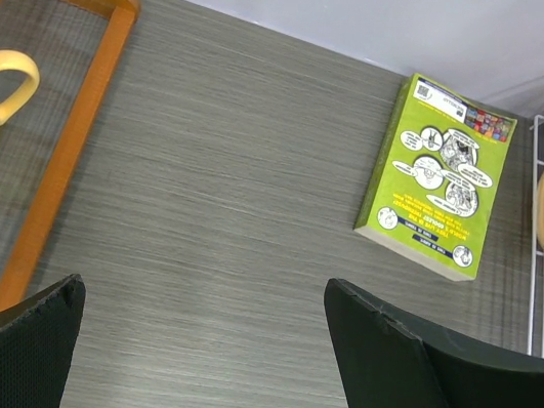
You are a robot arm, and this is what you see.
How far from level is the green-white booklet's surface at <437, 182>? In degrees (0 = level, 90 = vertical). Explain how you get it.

Normal (right, down, forward): (0.33, -0.26, -0.91)
Up: (0.34, -0.26, -0.90)
Result: 1 degree

